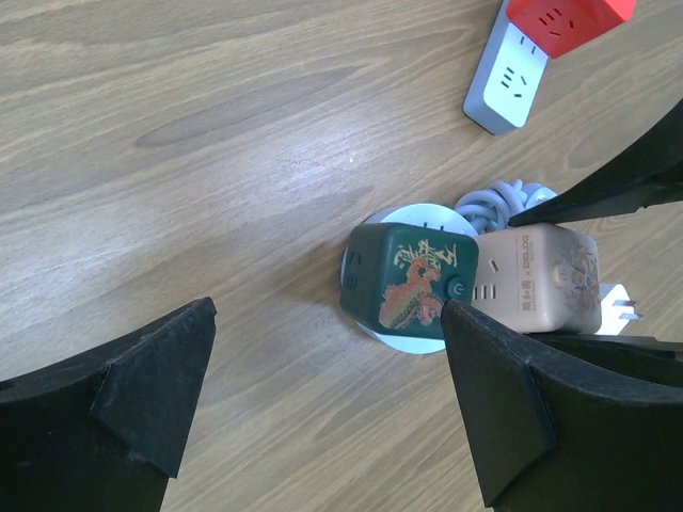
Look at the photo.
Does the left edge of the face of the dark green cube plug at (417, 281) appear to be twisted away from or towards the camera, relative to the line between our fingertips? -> towards the camera
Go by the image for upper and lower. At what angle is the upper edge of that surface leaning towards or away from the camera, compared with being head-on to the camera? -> 5° towards the camera
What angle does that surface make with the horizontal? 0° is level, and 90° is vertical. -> 5°
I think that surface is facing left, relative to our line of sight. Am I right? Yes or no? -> no
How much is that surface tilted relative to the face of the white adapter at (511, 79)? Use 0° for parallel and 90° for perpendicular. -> 5°
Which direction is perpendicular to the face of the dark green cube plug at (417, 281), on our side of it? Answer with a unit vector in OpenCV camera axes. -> (0.31, 0.02, -0.95)
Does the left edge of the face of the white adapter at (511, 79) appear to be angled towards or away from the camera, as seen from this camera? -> towards the camera
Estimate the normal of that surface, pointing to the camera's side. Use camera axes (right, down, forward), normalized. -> (0.38, -0.01, -0.93)
